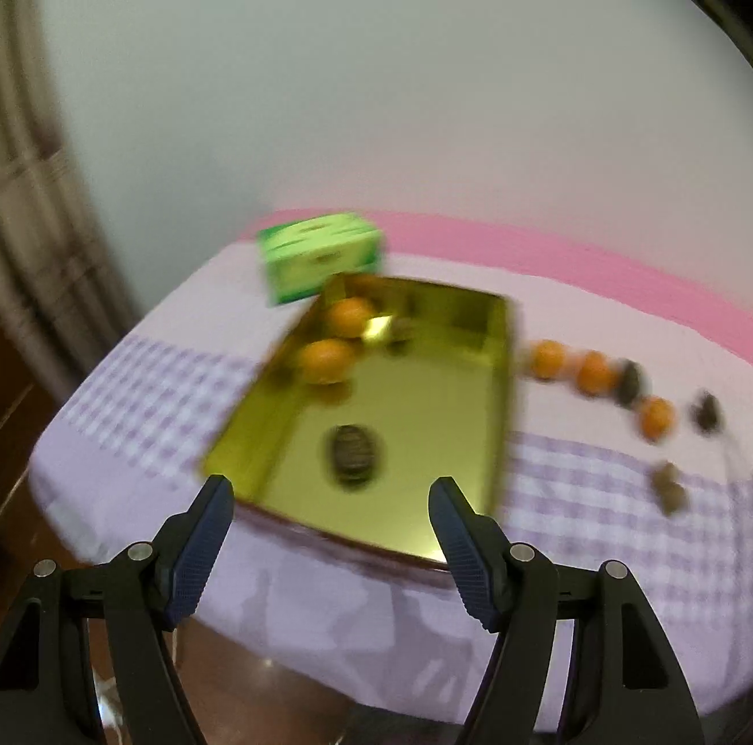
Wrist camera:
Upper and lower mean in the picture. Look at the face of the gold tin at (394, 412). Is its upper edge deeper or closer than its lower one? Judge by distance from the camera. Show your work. Normal (right, down, forward): (-0.03, -0.68, -0.73)
Result: Deeper.
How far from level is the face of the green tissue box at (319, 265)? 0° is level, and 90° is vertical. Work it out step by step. Normal (right, down, forward): (0.36, 0.60, -0.71)
Up: (-0.03, -0.69, -0.72)
Result: 85 deg.
